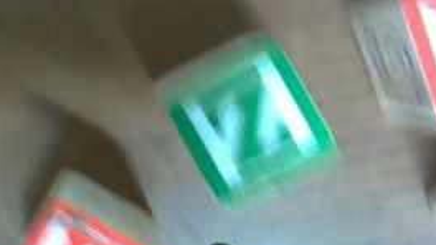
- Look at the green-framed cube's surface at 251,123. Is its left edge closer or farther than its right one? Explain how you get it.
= Normal (right, down, forward): [0.12, 0.13, -0.98]
Result: closer
